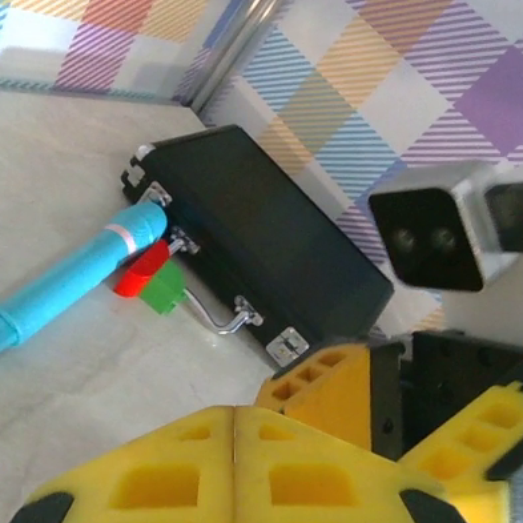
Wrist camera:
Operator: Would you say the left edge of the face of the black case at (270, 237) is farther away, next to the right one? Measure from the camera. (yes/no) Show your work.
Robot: Normal (right, down, forward): x=0.58, y=-0.60, z=-0.54
Result: no
